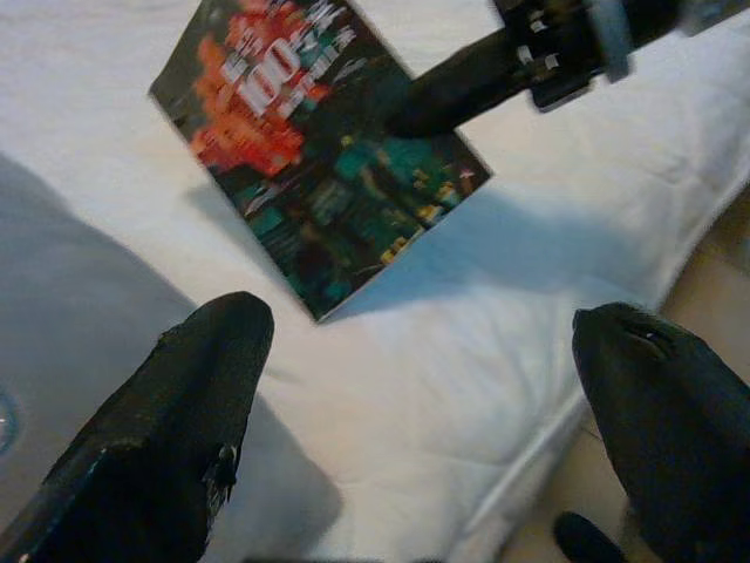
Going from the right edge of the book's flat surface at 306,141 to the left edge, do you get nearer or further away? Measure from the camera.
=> Further away
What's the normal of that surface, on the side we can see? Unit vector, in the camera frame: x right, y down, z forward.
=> x=-0.42, y=0.23, z=-0.88
